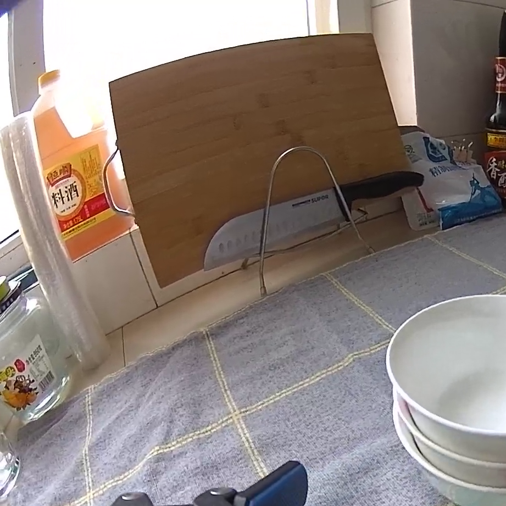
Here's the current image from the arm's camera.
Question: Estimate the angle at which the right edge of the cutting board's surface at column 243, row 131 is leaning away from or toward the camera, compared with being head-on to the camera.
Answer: away by 14°

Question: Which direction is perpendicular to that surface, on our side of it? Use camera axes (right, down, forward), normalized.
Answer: [0.25, -0.05, -0.97]

